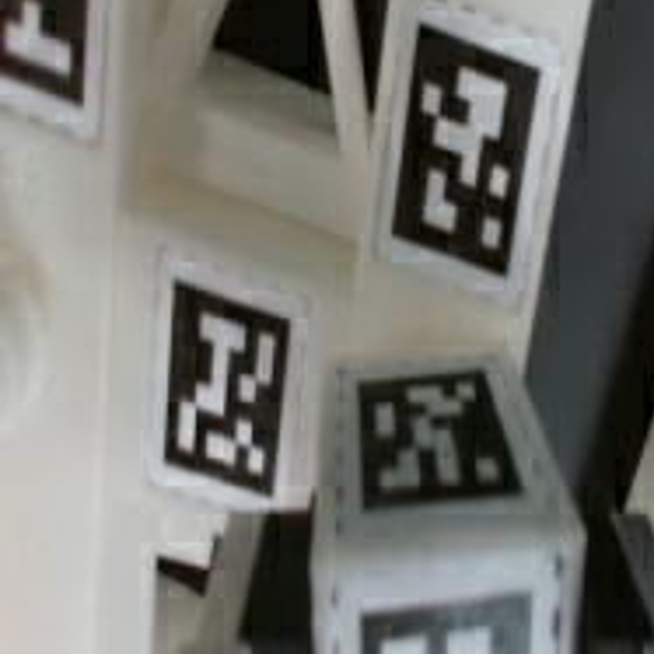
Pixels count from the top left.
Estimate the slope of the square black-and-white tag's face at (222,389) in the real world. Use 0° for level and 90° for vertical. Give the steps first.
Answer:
Normal (right, down, forward): x=-0.13, y=0.34, z=-0.93
Up: x=-0.12, y=0.36, z=-0.92
Result: 1 degree
